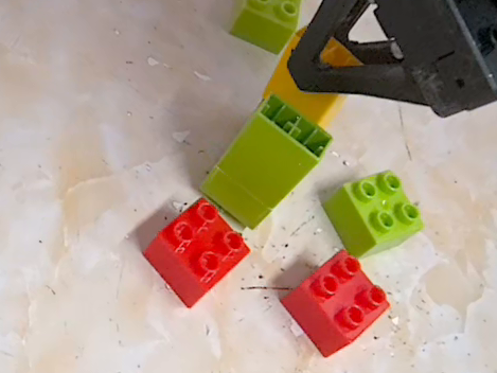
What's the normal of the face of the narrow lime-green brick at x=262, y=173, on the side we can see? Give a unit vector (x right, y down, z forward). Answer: x=-0.44, y=0.53, z=-0.72
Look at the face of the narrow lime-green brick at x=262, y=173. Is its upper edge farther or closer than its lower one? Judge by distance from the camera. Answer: Closer
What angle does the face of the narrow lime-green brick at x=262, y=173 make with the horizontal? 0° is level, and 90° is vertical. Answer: 86 degrees
